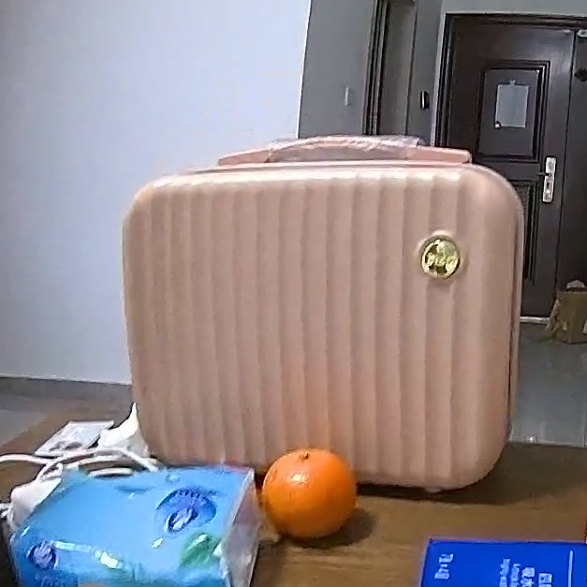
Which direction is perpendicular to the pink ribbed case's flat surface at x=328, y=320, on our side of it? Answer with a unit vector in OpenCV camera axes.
[-0.36, 0.16, -0.92]
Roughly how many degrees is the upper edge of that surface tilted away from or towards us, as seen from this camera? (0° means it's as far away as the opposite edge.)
12° towards
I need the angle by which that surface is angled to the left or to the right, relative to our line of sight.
19° left
